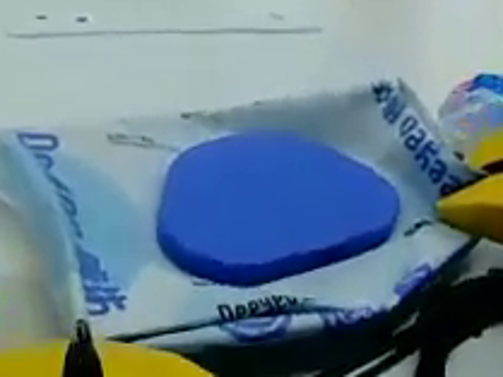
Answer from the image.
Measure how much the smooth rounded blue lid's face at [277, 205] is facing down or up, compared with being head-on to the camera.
Up by 50°.

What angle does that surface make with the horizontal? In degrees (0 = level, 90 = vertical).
4°.

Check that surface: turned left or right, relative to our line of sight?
Right.

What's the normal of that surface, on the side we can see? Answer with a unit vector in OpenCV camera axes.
x=0.21, y=-0.76, z=-0.61

